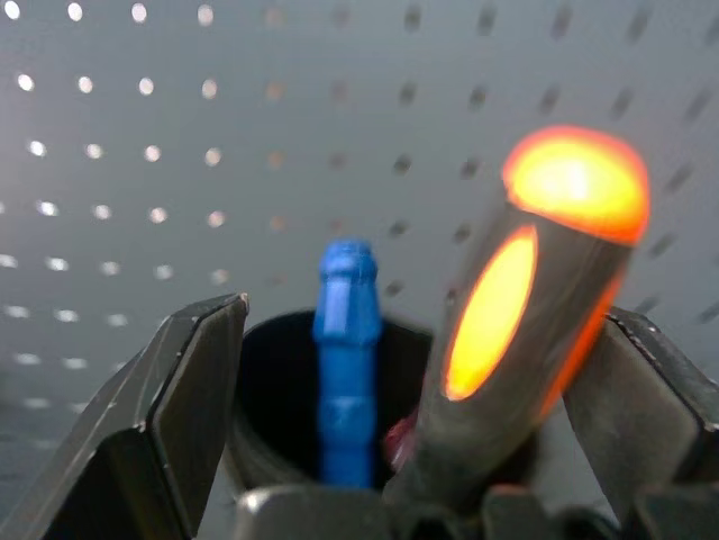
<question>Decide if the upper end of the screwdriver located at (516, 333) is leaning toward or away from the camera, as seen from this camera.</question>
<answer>toward</answer>
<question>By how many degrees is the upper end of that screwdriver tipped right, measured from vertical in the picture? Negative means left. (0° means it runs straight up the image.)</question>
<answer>28</answer>
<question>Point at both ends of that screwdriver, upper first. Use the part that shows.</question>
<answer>(618, 137) and (416, 522)</answer>
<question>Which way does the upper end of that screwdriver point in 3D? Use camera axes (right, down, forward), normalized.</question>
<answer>[0.34, -0.89, -0.29]</answer>
